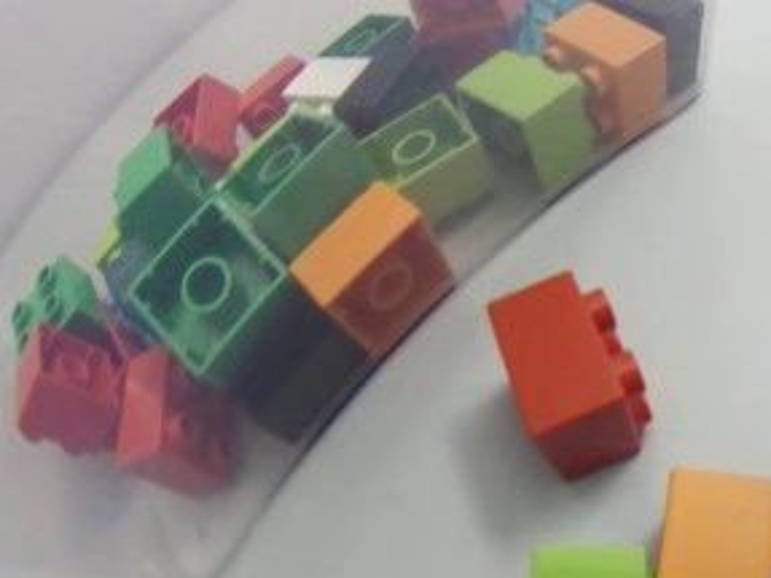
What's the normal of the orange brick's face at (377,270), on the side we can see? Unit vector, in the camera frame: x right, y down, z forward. [0.55, 0.54, -0.63]
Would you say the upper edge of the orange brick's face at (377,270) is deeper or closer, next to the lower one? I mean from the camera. closer
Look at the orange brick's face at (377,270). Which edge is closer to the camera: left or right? left
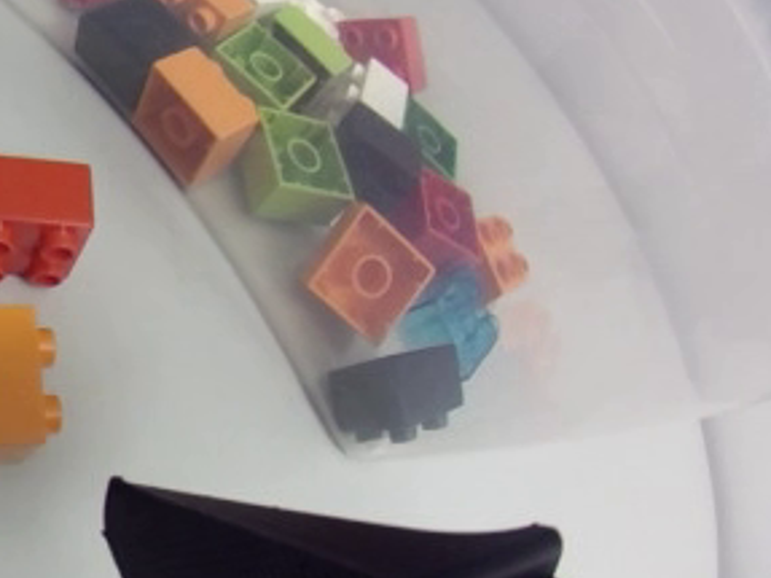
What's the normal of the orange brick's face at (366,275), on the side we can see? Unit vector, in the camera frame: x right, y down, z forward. [-0.57, 0.43, -0.70]
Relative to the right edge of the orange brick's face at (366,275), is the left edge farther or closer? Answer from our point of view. farther
